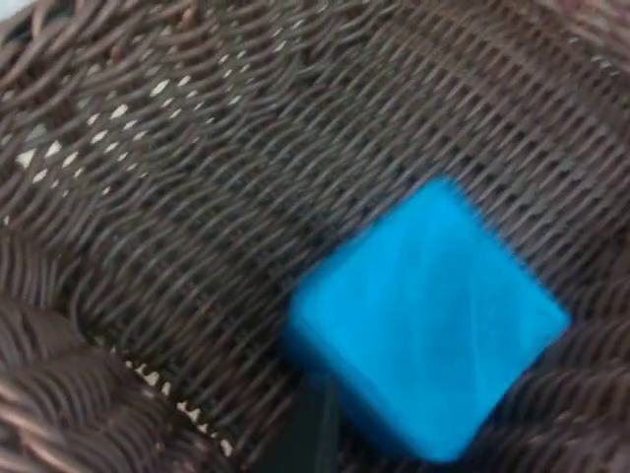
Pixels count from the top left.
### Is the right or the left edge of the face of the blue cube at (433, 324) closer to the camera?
the left edge

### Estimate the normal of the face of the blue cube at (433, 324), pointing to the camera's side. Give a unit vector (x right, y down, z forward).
x=0.17, y=-0.26, z=-0.95

